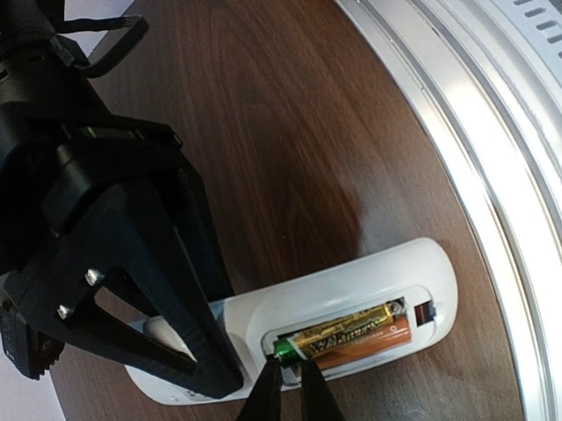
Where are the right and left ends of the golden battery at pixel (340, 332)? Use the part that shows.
(403, 305) and (276, 356)
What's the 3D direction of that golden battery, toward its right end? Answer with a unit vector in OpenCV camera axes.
x=0.93, y=-0.37, z=-0.01
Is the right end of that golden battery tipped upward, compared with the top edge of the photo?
yep
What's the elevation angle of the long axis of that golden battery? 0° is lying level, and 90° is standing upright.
24°
